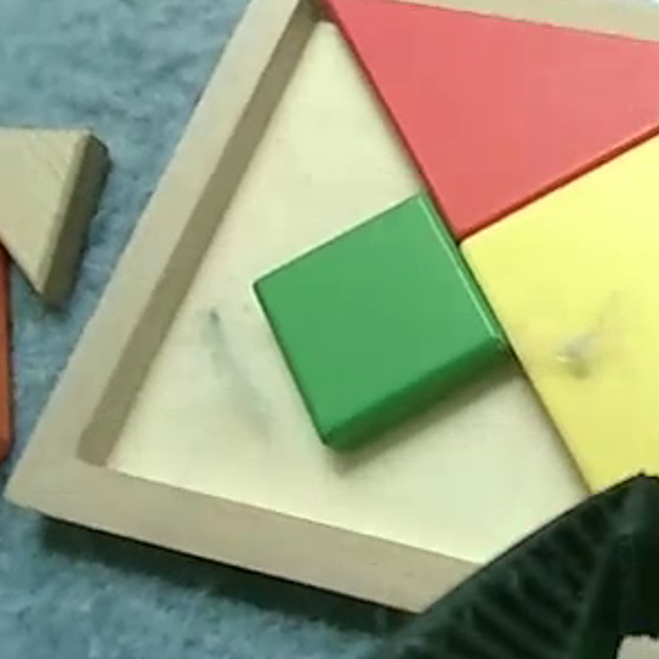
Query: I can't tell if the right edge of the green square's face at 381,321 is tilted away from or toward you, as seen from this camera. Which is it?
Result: toward me
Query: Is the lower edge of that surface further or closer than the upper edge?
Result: closer
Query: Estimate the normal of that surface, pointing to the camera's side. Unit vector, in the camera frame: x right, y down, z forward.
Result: [-0.42, -0.36, -0.83]
